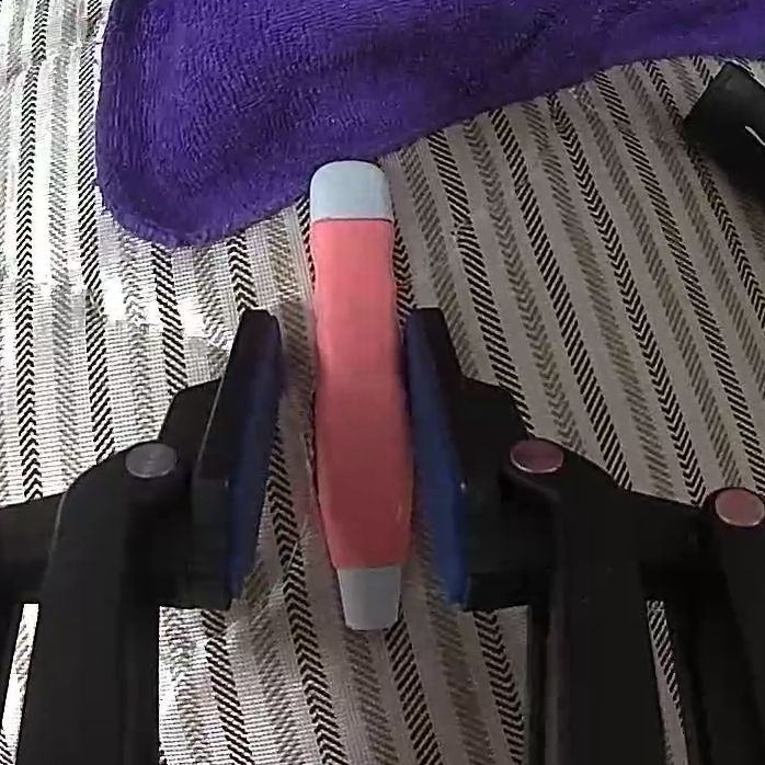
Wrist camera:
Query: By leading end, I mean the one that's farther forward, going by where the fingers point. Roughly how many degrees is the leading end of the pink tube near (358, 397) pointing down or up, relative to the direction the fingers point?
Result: up by 47°
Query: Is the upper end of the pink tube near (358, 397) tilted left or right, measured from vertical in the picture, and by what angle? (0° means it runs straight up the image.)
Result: left by 3°
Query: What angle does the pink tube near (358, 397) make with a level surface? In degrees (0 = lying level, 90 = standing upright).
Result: 5°
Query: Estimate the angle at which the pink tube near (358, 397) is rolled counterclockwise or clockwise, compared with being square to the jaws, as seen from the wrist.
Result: counterclockwise by 3°
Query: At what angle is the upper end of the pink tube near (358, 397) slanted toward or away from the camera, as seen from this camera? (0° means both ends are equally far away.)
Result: away by 8°
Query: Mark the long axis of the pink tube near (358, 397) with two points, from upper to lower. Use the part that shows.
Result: (346, 162) and (370, 630)
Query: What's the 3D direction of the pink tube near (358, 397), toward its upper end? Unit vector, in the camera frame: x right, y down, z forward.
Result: x=-0.06, y=-0.99, z=0.14
